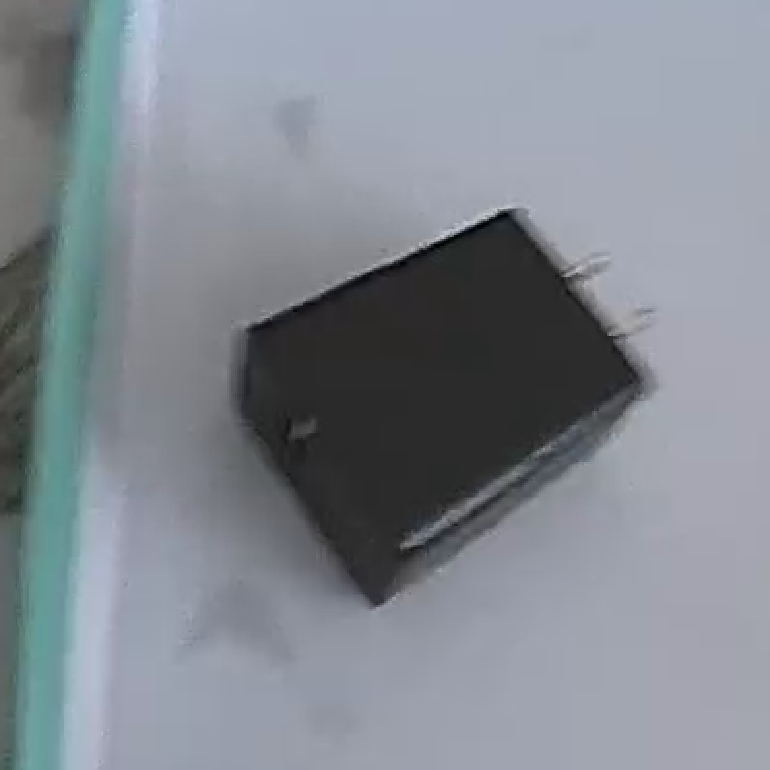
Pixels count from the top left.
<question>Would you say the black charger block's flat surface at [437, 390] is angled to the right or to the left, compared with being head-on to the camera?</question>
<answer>Right.</answer>
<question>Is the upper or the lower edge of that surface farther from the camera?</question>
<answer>Upper.</answer>
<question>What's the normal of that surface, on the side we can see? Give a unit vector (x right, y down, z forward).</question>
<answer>x=0.22, y=-0.45, z=-0.87</answer>
